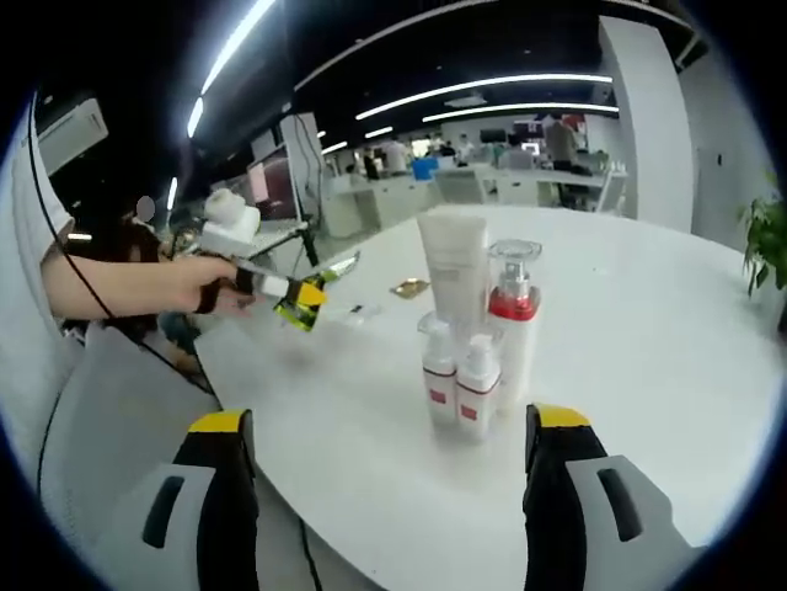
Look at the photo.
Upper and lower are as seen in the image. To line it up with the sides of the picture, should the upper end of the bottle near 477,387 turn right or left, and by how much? Turn it 6° left.
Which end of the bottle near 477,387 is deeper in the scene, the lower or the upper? The lower end.
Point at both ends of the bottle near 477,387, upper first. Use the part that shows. 481,334 and 470,439
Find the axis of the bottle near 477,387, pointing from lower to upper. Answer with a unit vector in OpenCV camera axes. [-0.13, -0.91, -0.39]
